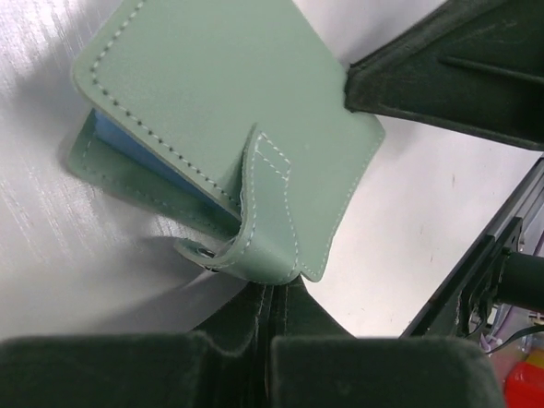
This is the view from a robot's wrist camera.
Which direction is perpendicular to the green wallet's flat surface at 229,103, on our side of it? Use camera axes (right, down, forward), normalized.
x=0.71, y=0.04, z=-0.70
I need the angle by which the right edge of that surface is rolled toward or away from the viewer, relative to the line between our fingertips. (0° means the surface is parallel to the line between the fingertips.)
49 degrees away
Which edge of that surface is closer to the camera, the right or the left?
left
